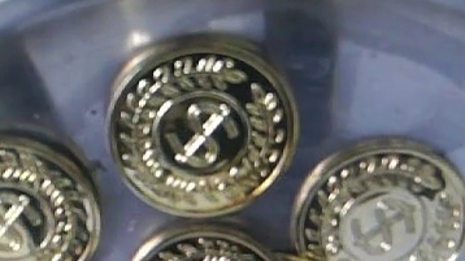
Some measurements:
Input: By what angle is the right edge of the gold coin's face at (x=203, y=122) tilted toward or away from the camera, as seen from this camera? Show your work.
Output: Normal (right, down, forward): x=0.09, y=0.34, z=-0.94
Result: away from the camera by 3°
